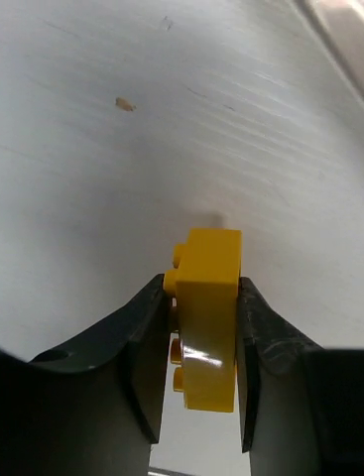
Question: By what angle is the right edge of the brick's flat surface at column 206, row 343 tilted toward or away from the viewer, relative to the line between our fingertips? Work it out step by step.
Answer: Normal (right, down, forward): (-0.10, 0.48, -0.87)
Line between the fingertips: (0.99, 0.00, -0.10)
Result: Toward by 1°.

